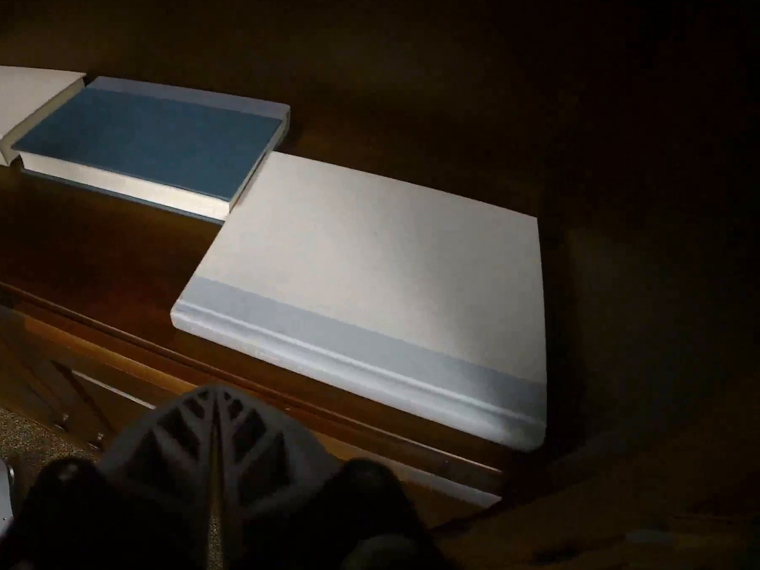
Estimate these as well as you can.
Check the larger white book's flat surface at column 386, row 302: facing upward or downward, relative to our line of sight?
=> upward
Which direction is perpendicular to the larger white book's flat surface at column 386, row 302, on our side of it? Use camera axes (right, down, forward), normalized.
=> (0.24, -0.60, -0.76)
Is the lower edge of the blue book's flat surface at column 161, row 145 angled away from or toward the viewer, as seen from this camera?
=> toward the viewer
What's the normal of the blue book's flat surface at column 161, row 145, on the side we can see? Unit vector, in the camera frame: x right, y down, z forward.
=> (0.24, -0.60, -0.76)
